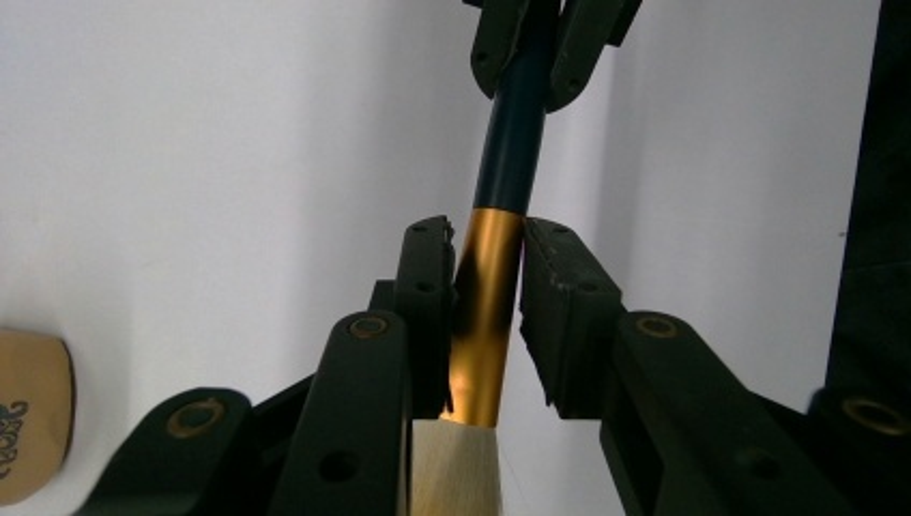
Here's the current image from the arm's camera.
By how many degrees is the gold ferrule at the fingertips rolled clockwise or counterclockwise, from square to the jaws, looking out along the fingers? 8° clockwise
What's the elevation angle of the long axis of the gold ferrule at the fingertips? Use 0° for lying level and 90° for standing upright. 6°
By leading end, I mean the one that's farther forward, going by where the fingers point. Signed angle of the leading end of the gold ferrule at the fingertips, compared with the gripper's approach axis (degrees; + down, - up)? -70
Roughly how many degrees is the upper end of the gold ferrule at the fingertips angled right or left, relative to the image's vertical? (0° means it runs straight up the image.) 7° right
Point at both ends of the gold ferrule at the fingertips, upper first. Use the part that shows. column 496, row 209 and column 470, row 424
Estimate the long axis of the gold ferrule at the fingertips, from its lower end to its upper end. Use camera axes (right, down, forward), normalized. [0.12, -0.99, 0.04]
